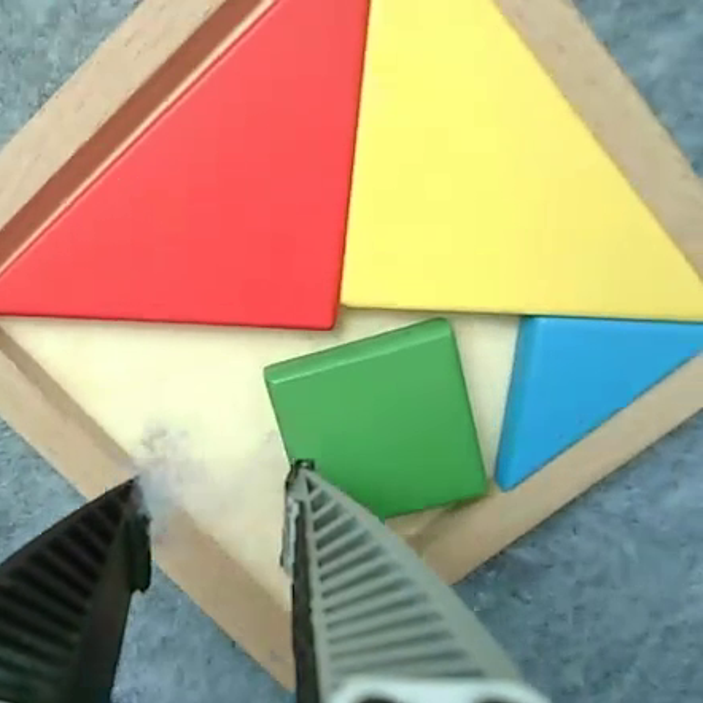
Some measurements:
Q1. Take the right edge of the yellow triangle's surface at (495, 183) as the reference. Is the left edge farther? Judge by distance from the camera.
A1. no

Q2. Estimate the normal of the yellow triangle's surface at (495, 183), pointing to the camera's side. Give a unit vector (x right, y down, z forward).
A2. [0.16, 0.24, -0.96]

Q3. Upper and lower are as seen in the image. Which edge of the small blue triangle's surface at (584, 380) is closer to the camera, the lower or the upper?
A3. the upper edge

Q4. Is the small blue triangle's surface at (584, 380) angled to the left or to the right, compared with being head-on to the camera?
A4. to the right

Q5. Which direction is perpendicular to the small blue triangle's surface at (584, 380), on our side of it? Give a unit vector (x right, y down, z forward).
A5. [0.14, 0.26, -0.95]

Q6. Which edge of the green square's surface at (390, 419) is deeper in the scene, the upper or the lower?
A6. the lower edge

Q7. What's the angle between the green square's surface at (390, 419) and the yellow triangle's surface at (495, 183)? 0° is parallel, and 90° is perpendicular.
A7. 1°

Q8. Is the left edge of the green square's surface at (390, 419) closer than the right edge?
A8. yes

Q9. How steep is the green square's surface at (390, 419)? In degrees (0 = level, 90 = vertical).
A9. 1°

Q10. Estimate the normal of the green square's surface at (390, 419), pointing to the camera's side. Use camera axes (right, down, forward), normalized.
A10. [0.14, 0.26, -0.95]

